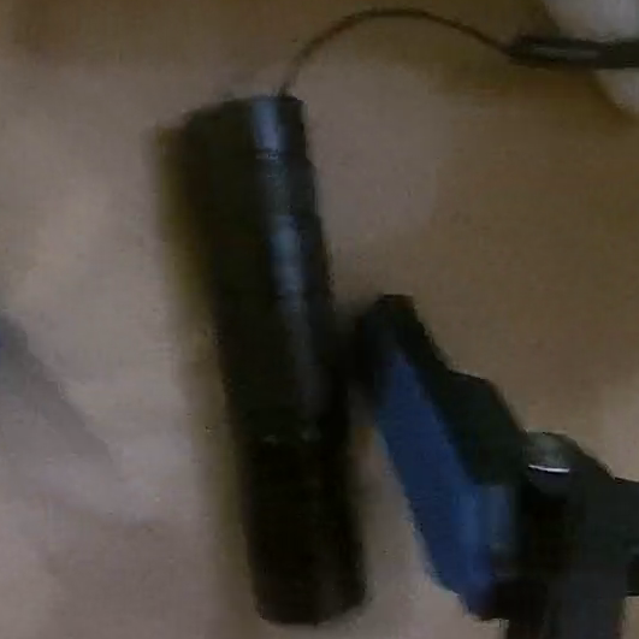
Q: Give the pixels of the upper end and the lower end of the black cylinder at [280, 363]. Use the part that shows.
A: [240, 100] and [314, 624]
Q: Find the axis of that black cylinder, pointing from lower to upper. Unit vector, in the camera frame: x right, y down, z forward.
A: [-0.14, -0.96, -0.24]
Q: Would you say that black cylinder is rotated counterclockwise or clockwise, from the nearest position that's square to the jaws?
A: CCW
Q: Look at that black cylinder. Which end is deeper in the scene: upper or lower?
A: lower
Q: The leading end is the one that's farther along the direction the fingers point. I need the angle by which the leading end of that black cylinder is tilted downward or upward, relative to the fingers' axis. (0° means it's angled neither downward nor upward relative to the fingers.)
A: up by 71 degrees
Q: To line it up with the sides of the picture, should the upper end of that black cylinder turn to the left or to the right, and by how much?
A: turn it right by 8 degrees
